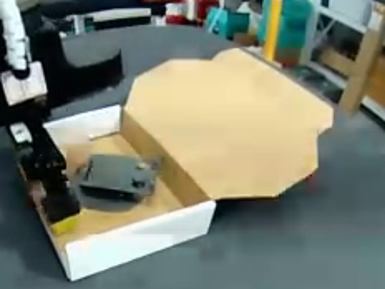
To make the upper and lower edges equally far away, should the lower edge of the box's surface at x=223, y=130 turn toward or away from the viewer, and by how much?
turn it away from the viewer by 46 deg

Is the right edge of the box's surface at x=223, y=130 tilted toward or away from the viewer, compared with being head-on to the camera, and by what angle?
toward by 8 deg

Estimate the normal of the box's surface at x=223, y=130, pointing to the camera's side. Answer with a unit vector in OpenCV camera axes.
(-0.17, -0.69, -0.70)

